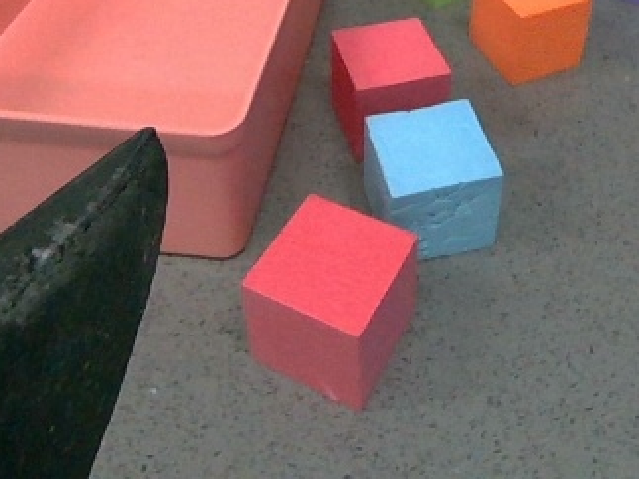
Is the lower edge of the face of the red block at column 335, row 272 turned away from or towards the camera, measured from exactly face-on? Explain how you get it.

Normal (right, down, forward): x=-0.04, y=-0.62, z=-0.79
Result: towards

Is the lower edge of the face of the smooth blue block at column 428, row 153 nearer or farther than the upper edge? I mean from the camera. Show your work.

Normal (right, down, forward): x=-0.06, y=-0.63, z=-0.77
Result: nearer

